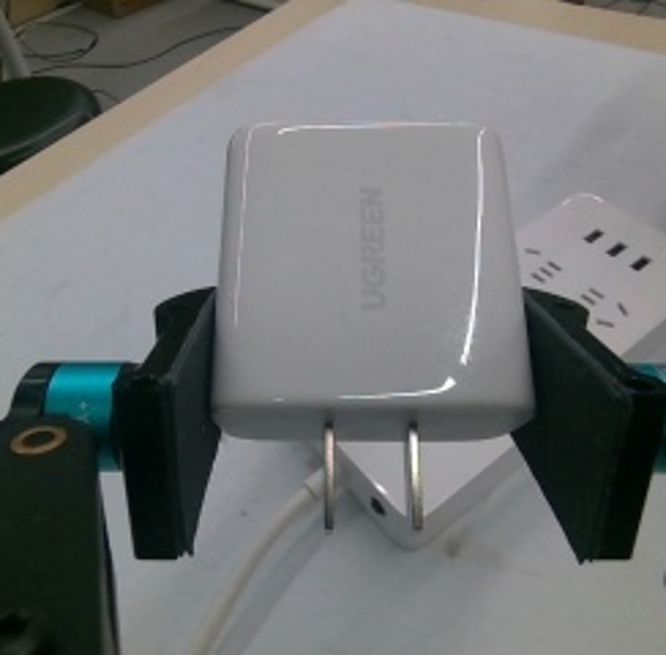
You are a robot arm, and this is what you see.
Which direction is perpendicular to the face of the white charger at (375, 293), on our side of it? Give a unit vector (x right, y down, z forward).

(0.01, -0.37, -0.93)

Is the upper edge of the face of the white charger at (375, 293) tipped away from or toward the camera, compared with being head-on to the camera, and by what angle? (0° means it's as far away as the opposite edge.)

away by 25°

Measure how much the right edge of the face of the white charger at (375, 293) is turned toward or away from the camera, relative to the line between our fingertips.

toward by 1°

